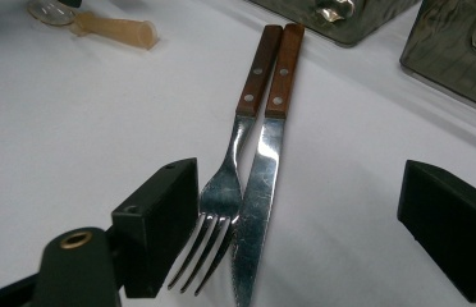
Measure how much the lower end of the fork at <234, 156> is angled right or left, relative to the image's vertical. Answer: Left by 16°.
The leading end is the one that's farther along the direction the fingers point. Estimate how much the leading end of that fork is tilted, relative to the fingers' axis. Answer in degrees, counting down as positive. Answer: -40
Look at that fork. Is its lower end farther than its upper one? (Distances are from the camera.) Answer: No.
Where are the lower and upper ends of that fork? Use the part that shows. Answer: <195, 295> and <272, 23>
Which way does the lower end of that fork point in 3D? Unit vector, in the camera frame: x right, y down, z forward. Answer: x=-0.23, y=0.84, z=-0.50
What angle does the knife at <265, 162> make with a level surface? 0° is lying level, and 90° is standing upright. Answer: 4°.
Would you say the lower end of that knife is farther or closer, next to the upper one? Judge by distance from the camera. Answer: Closer.
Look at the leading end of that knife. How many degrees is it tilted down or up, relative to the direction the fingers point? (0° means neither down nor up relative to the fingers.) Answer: Up by 40°.
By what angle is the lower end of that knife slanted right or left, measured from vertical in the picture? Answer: Left by 12°.
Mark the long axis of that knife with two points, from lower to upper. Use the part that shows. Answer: <235, 305> and <294, 23>
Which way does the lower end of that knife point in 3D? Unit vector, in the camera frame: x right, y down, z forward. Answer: x=-0.23, y=0.84, z=-0.50
